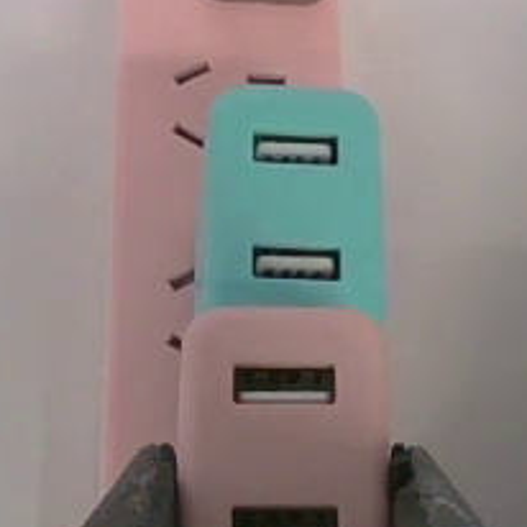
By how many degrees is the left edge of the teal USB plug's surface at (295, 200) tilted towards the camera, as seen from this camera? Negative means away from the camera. 5
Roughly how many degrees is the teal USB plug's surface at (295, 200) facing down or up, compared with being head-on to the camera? 26 degrees up
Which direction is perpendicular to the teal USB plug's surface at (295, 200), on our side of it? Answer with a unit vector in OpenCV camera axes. (0.05, -0.38, -0.92)
